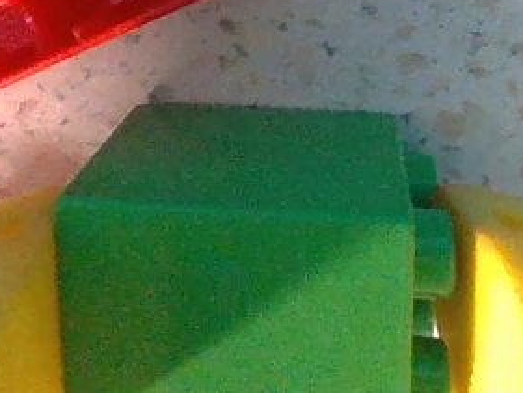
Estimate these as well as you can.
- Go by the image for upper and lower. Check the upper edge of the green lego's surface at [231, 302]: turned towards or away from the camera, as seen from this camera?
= Towards.
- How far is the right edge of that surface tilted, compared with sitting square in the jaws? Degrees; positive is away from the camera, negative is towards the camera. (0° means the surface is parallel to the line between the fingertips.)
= -7
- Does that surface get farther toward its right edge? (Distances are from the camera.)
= Nope.
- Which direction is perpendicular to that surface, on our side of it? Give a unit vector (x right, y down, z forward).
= [-0.11, 0.41, -0.91]
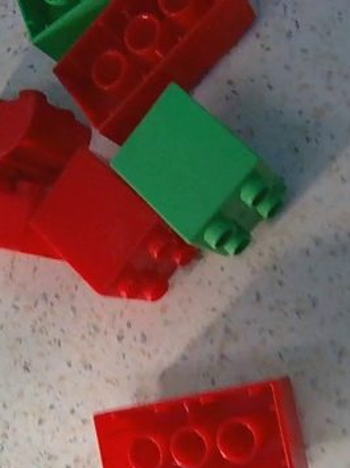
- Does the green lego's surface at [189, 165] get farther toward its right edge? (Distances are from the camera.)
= Nope.
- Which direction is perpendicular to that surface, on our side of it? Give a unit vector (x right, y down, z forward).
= [-0.43, -0.18, -0.88]
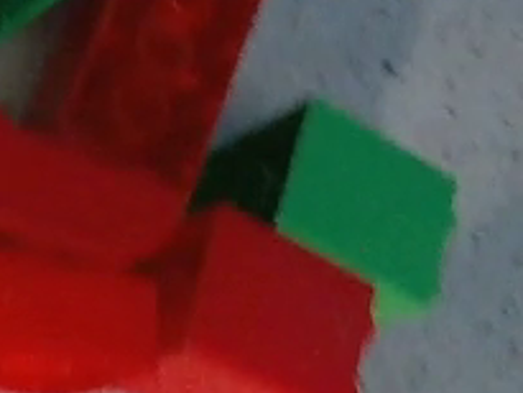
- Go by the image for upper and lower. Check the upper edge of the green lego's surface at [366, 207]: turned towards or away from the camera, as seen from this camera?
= Away.
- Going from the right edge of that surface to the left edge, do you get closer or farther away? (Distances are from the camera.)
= Closer.
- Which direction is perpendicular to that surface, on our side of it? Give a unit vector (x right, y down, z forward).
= [0.66, -0.31, -0.68]
